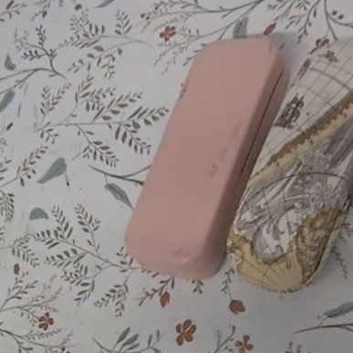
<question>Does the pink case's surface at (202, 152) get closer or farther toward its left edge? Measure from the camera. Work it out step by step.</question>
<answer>Normal (right, down, forward): [-0.48, -0.52, -0.70]
Result: Farther.</answer>
